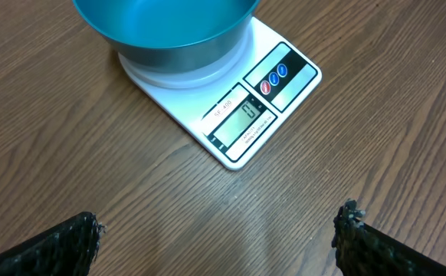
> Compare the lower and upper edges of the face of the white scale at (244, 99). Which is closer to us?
lower
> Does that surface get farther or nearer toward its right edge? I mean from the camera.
farther
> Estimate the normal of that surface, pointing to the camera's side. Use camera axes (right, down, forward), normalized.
x=0.08, y=-0.25, z=-0.97
